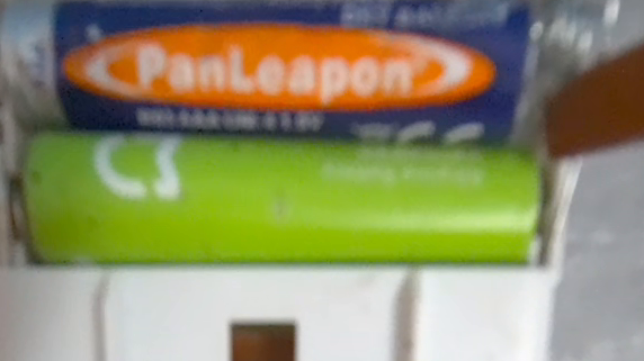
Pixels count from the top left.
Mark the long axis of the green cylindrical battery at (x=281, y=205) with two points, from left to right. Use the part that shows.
(x=23, y=192) and (x=539, y=218)

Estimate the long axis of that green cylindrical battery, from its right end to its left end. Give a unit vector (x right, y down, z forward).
[-1.00, -0.05, -0.04]

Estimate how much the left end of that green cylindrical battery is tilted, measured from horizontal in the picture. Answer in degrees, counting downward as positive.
-3

